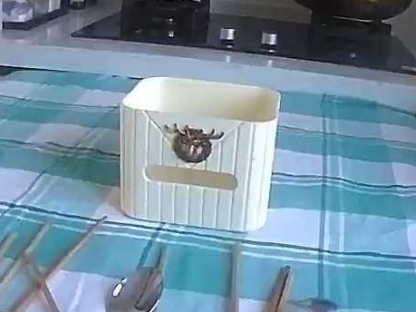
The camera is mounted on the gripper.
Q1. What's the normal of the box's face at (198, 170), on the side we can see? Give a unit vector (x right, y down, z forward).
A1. [-0.15, 0.39, -0.91]

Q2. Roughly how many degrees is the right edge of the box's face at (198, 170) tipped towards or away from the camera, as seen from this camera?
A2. 11° towards the camera.

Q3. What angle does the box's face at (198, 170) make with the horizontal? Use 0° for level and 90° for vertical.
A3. 90°.

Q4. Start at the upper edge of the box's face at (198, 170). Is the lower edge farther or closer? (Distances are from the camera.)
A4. Farther.

